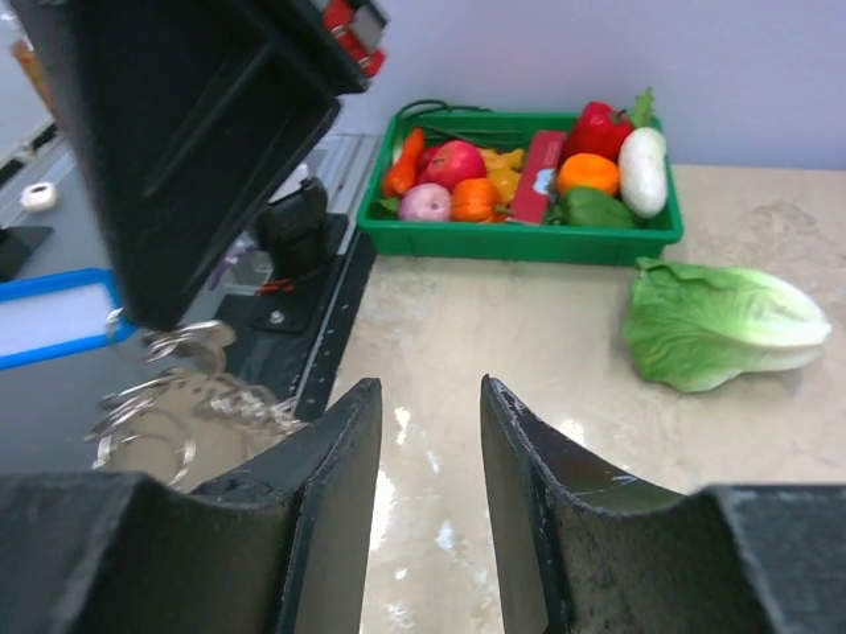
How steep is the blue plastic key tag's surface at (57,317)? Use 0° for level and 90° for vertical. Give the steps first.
Normal (right, down, forward): x=0.39, y=0.30, z=-0.87
Up: x=-0.08, y=-0.62, z=-0.78
Result: 63 deg
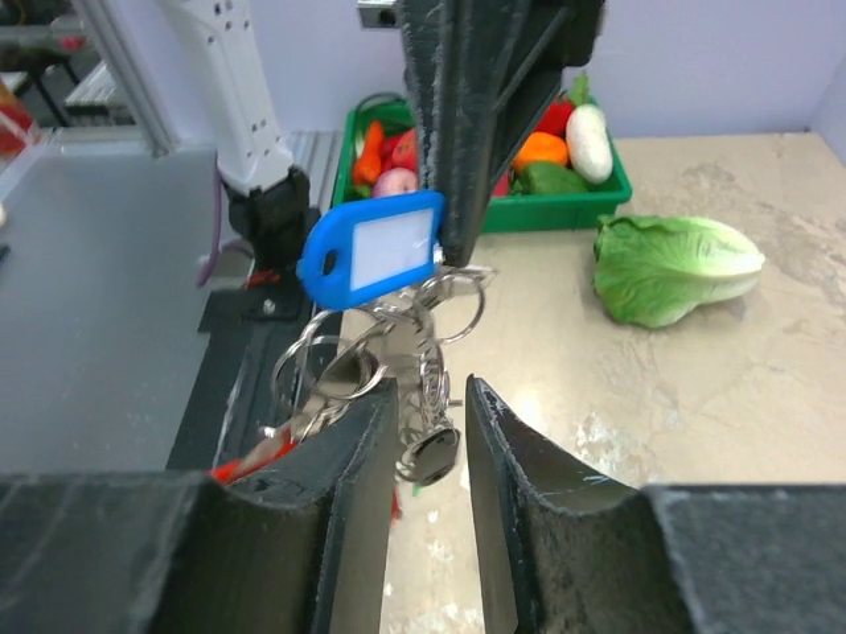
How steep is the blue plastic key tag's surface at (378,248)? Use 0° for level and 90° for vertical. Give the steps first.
Normal (right, down, forward): x=0.82, y=0.27, z=-0.51
Up: x=-0.05, y=-0.63, z=-0.78
Result: 79 deg
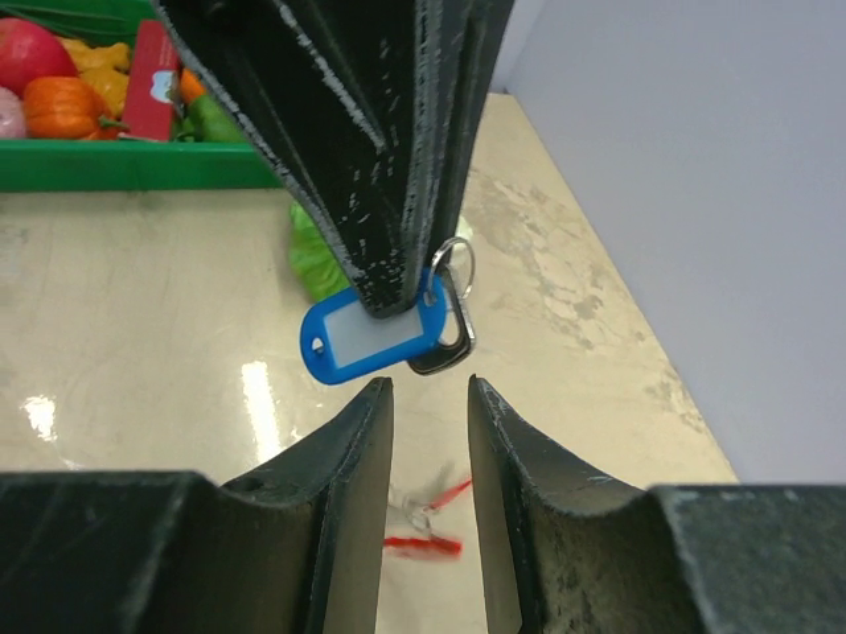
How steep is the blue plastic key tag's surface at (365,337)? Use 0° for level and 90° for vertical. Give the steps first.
Normal (right, down, forward): x=-0.55, y=0.02, z=-0.83
Up: x=0.30, y=-0.54, z=-0.79
Result: 61 deg
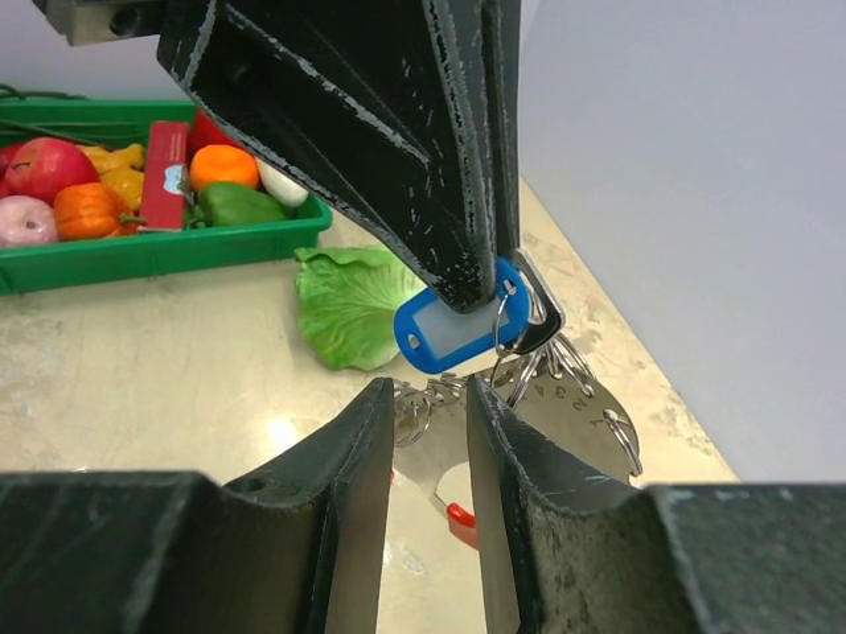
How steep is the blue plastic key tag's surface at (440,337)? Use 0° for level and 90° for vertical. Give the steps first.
Normal (right, down, forward): x=-0.60, y=0.26, z=-0.76
Up: x=0.22, y=-0.62, z=-0.75
Result: 74 deg
